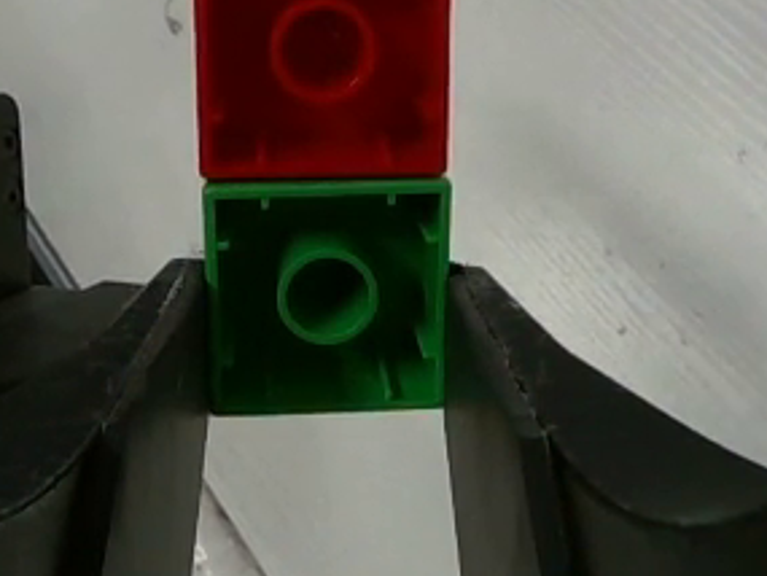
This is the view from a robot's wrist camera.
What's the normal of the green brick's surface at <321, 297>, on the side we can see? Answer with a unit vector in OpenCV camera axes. [0.15, 0.28, -0.95]
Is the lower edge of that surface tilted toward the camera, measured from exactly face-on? nope
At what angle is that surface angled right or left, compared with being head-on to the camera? right by 6 deg
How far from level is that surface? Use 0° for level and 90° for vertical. 45 deg
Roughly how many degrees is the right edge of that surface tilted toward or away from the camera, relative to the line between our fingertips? away by 7 deg
